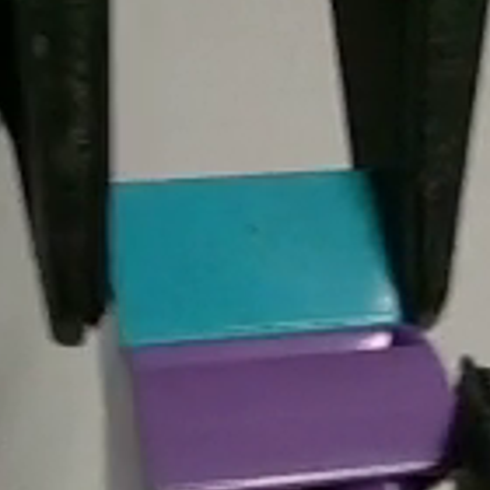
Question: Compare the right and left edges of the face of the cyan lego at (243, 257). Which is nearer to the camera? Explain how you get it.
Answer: Normal (right, down, forward): (0.14, -0.50, -0.86)
Result: left

